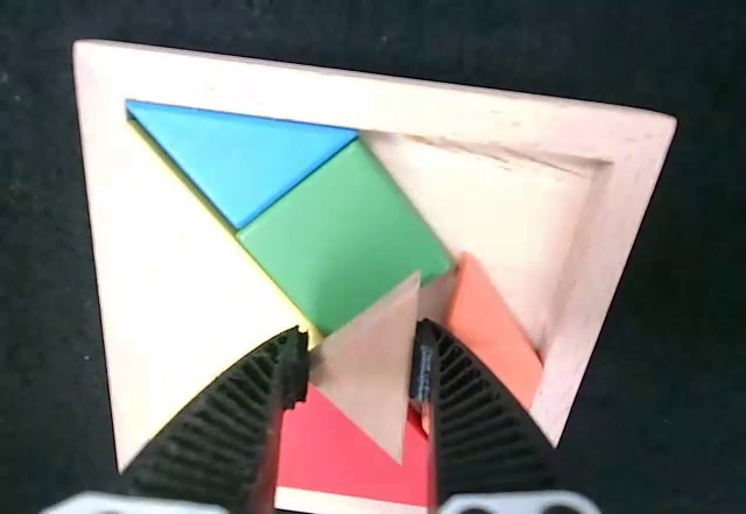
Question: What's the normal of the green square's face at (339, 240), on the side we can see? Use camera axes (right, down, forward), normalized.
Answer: x=-0.03, y=0.35, z=-0.94

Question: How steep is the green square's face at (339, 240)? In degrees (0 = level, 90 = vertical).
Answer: 2°

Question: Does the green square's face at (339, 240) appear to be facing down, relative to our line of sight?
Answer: yes

